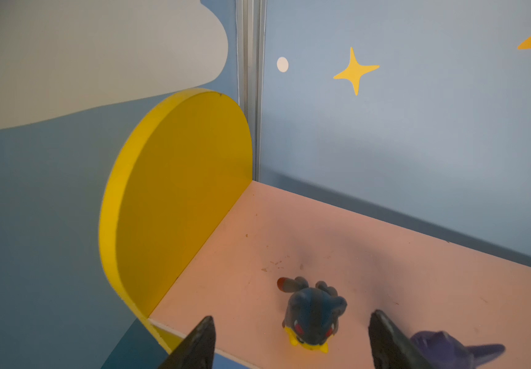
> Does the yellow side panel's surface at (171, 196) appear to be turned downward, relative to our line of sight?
yep
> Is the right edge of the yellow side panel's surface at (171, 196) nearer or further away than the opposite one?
further away
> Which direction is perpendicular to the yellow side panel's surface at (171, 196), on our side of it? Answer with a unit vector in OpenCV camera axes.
(0.92, 0.28, -0.26)
